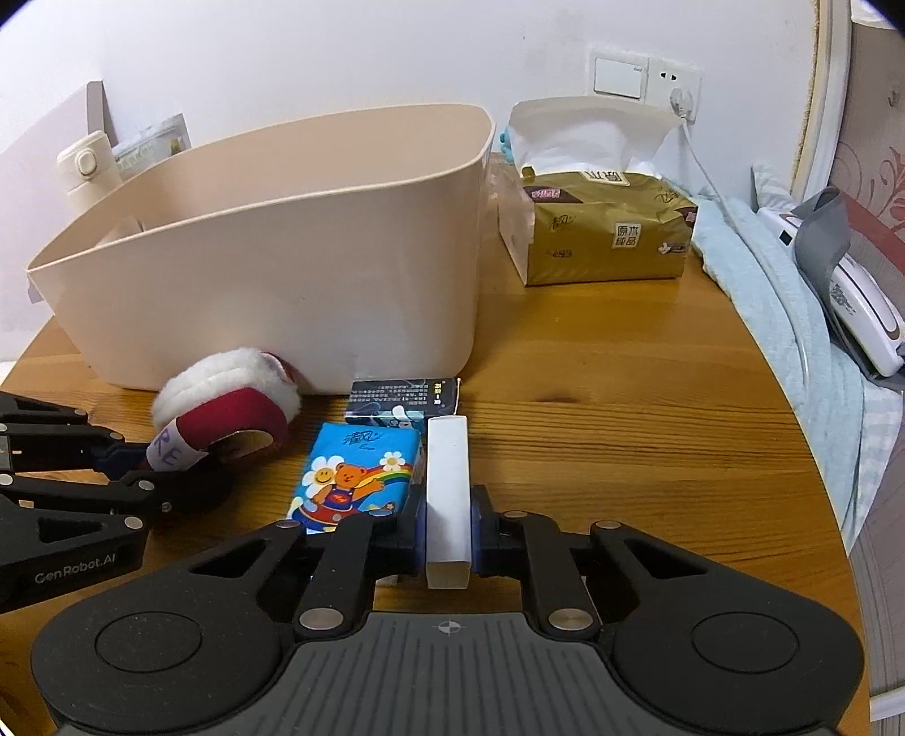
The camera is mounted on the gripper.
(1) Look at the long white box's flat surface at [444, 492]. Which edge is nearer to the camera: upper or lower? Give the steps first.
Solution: Normal (right, down, forward): (-0.04, -0.68, -0.73)
Result: lower
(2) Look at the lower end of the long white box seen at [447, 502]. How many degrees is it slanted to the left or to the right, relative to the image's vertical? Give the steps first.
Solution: Ends: lower [447, 589]; upper [447, 414]
Result: 0°
